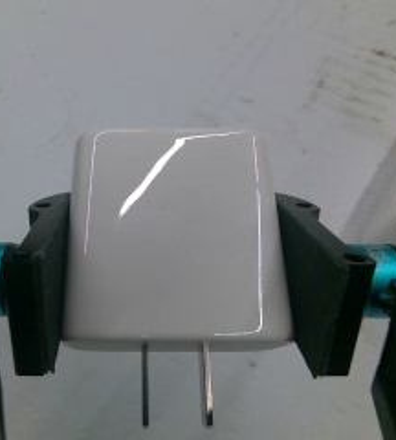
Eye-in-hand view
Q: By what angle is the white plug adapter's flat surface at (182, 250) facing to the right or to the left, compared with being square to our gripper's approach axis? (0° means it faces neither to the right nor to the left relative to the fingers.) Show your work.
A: Normal (right, down, forward): (0.13, -0.32, -0.94)
Fingers: (-0.15, -0.30, 0.94)
Result: Left by 1°.
